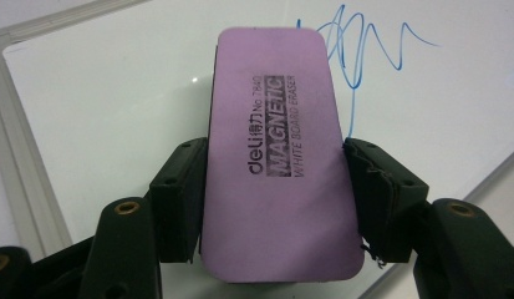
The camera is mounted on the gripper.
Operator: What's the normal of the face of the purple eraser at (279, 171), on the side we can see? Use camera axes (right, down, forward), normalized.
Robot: x=0.05, y=-0.41, z=-0.91
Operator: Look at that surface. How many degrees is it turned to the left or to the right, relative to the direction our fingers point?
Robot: Right by 2 deg.
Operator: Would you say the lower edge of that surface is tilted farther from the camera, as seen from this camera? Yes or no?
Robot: No.
